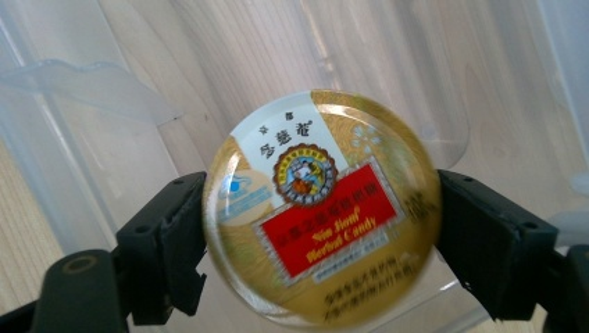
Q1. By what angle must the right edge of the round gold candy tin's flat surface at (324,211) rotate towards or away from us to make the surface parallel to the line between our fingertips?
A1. turn it towards us by 3 degrees

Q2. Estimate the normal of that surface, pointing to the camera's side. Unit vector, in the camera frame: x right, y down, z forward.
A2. x=0.06, y=0.00, z=-1.00

